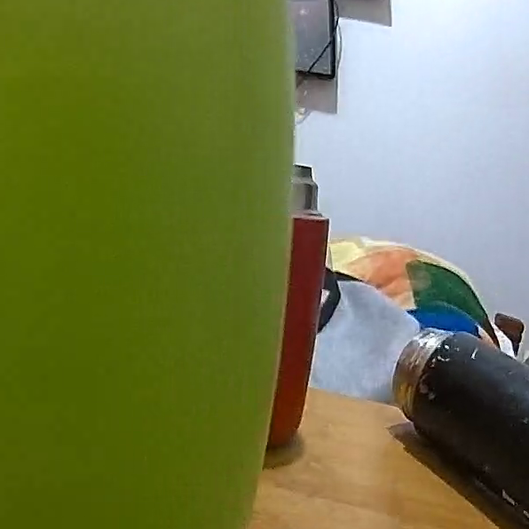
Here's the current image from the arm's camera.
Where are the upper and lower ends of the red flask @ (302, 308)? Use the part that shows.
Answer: (312, 166) and (280, 450)
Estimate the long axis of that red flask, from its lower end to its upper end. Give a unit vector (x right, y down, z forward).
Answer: (0.10, -0.98, -0.15)
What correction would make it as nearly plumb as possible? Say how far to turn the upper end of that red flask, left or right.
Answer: Turn it 1 degree right.
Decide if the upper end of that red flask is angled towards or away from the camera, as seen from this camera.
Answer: Towards.
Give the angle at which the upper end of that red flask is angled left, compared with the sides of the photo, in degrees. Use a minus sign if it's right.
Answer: -6
